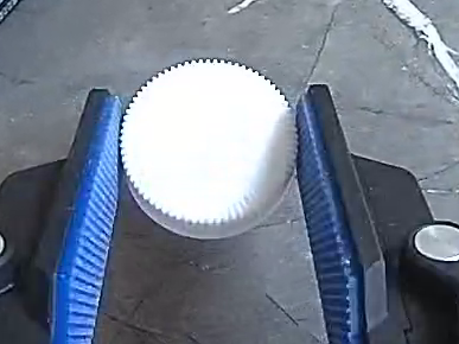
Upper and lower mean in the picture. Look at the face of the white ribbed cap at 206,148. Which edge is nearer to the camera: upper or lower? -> the lower edge
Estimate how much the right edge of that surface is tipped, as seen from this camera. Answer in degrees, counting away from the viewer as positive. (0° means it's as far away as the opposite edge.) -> 3
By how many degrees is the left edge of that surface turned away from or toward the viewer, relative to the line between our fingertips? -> 2° toward the viewer
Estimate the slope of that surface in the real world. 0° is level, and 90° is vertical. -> 21°
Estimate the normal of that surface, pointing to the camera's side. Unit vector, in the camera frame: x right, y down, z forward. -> x=0.07, y=-0.23, z=-0.97
